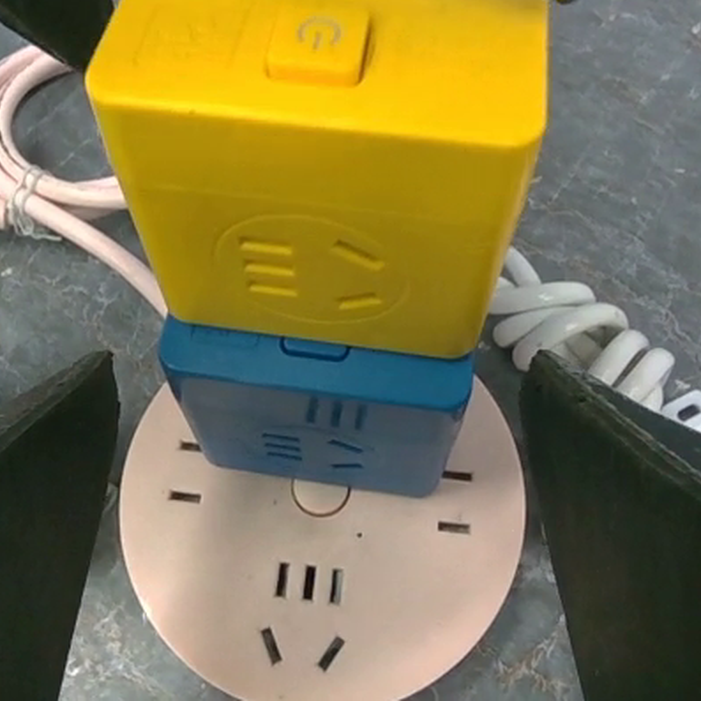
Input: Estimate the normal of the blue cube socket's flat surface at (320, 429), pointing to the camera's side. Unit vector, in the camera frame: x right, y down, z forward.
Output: x=-0.14, y=0.89, z=-0.44
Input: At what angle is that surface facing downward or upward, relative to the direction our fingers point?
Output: 8 degrees down
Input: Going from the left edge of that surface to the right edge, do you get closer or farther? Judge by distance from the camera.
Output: closer
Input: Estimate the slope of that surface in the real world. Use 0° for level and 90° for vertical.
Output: 88 degrees
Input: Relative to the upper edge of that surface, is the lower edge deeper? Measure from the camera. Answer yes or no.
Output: yes
